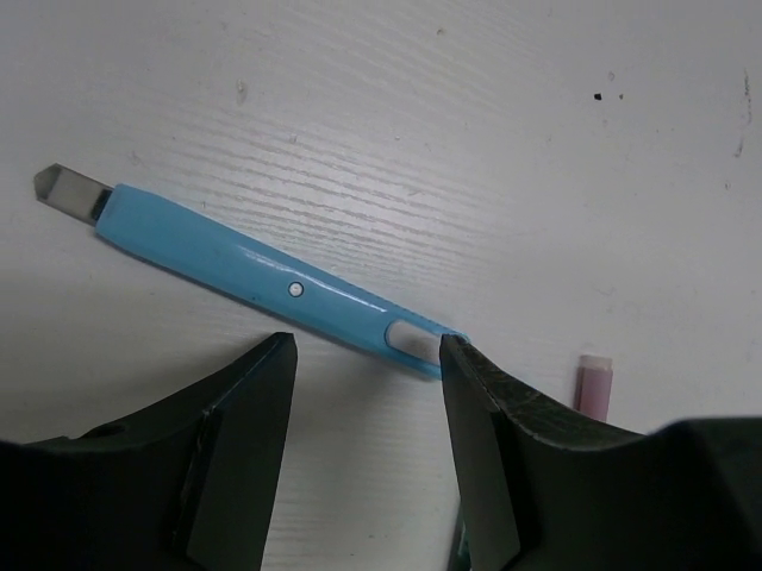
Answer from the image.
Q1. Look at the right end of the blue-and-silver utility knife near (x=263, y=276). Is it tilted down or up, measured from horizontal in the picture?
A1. down

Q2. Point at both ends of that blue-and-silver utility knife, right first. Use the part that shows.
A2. (x=449, y=356) and (x=35, y=177)

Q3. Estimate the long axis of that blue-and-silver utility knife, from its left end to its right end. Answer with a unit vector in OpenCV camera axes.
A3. [0.86, 0.40, 0.32]

